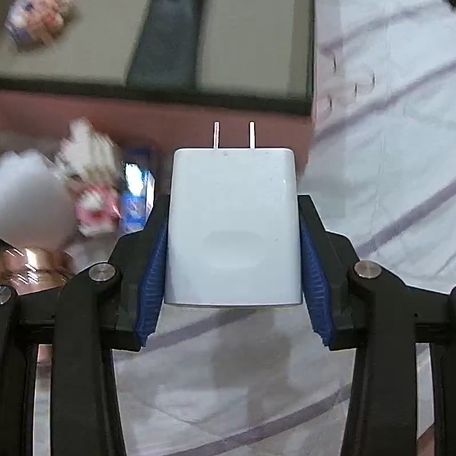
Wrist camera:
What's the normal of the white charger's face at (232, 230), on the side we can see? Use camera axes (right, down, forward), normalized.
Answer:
x=-0.04, y=-0.23, z=-0.97
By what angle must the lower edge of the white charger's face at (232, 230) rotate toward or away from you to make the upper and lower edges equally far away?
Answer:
Turn it 13° away from me
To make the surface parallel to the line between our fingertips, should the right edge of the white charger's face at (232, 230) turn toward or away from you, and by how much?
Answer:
Turn it 2° away from me
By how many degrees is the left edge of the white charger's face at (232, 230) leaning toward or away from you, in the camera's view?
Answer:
2° away
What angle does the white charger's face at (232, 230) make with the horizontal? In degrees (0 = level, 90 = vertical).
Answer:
4°
